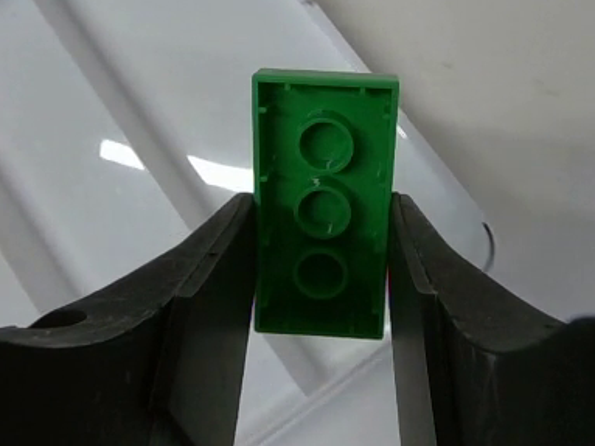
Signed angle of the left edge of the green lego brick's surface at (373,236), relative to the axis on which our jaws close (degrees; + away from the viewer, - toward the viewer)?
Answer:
-2
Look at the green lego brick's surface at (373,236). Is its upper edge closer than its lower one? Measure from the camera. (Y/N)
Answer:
Y
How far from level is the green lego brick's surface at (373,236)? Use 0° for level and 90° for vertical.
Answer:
19 deg
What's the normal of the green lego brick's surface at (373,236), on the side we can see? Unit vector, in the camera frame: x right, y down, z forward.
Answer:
x=-0.05, y=0.35, z=-0.94
